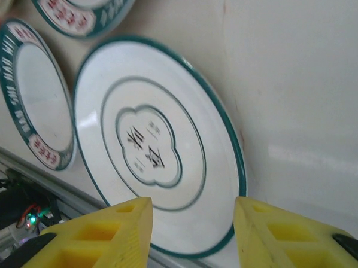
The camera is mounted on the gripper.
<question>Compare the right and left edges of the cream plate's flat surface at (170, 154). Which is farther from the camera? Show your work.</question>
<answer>Normal (right, down, forward): x=-0.61, y=0.29, z=-0.74
Result: The left edge.</answer>
